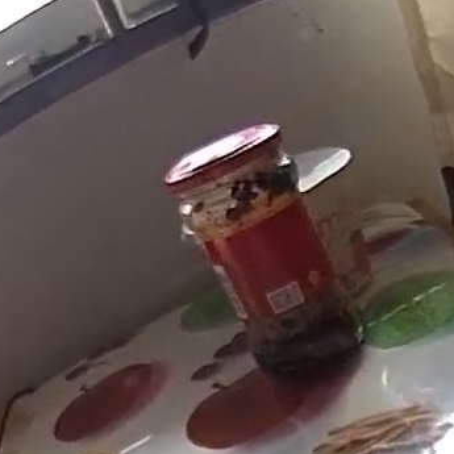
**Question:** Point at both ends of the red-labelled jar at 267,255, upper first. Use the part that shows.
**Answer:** 217,139 and 319,371

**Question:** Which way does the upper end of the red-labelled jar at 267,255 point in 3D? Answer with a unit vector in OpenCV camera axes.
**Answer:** [-0.41, -0.88, -0.22]

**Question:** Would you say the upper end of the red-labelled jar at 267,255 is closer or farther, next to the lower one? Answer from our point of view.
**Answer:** Closer.

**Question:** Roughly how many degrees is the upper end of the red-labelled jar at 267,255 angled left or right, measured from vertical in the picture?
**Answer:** Left by 24 degrees.

